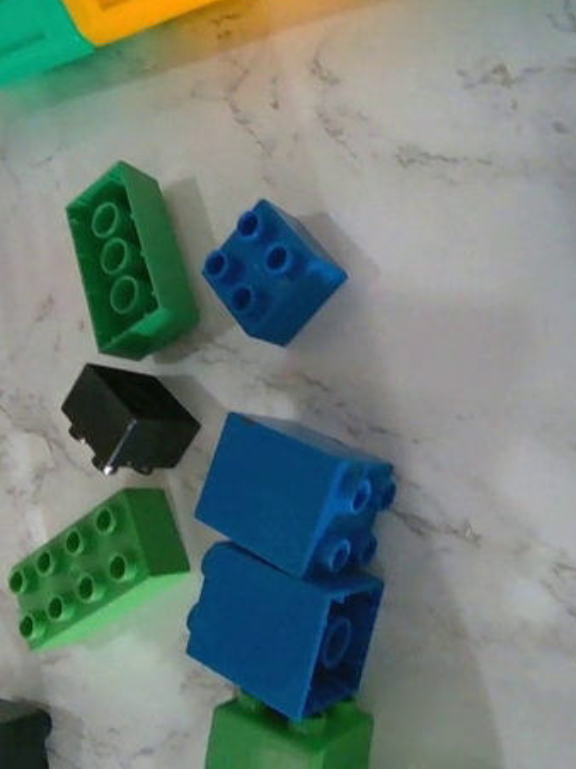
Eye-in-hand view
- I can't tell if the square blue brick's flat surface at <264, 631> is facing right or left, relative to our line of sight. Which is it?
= Left
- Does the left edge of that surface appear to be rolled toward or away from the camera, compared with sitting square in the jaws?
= Away
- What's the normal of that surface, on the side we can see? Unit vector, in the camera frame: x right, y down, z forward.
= (-0.55, -0.14, -0.82)
